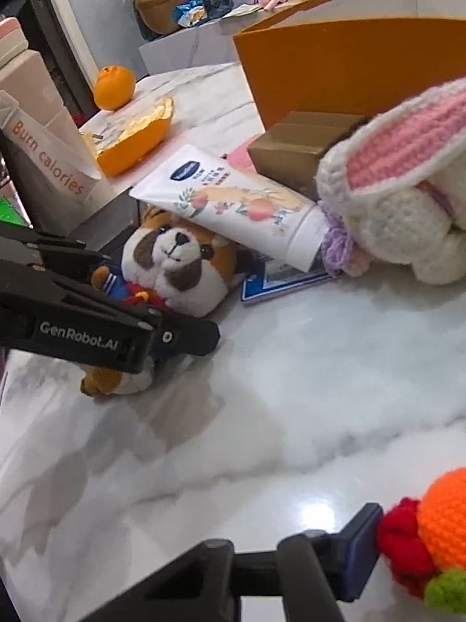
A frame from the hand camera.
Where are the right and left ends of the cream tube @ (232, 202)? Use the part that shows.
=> (321, 245) and (144, 162)
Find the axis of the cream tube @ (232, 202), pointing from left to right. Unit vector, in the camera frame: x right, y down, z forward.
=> [0.85, 0.44, -0.29]
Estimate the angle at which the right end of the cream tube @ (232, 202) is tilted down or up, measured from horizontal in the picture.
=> Down by 25 degrees
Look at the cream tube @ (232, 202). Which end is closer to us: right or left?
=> The right end
